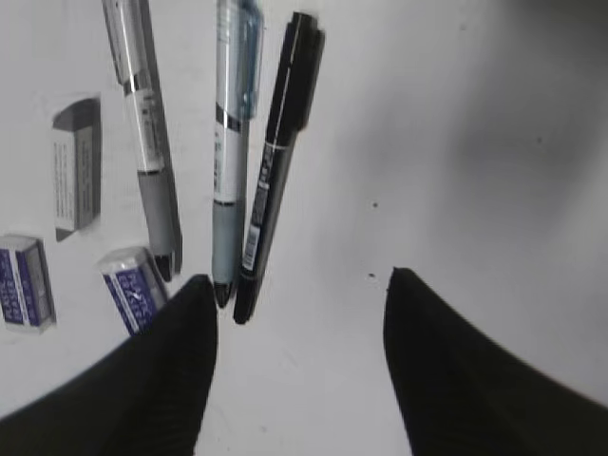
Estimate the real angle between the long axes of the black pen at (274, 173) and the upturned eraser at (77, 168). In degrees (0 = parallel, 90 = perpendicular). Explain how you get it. Ends: upper (310, 15); lower (240, 324)
Axis, lower to upper (right, down, forward): (0.23, -0.87, -0.44)
Other ends: upper (79, 93); lower (75, 241)
Other axis, lower to upper: (0.20, -0.90, -0.39)
Result: 4°.
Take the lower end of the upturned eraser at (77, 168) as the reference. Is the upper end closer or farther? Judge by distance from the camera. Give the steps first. Ends: upper (79, 93); lower (75, 241)
Axis, lower to upper (right, down, forward): (0.20, -0.90, -0.39)
Result: Closer.
